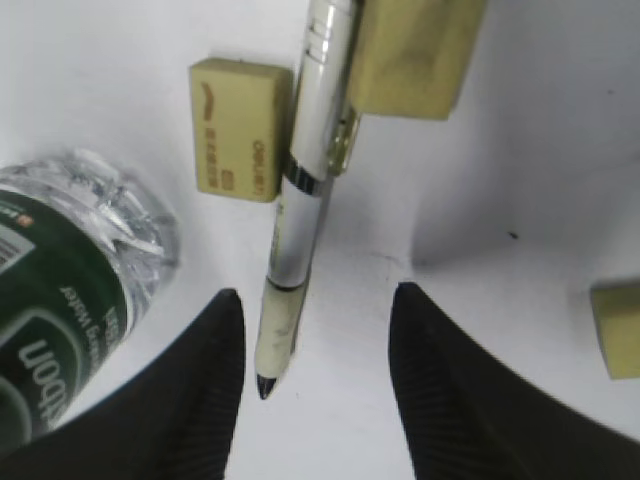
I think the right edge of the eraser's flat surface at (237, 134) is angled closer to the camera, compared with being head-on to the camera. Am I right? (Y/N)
Y
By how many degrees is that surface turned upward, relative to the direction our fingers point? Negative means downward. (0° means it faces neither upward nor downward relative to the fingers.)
-5
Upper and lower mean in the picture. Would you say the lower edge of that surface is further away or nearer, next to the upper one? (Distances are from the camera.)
Further away.
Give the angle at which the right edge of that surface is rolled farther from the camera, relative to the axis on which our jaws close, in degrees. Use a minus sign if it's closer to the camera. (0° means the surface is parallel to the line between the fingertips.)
-12
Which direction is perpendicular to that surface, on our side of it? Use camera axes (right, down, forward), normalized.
(-0.18, 0.51, -0.84)
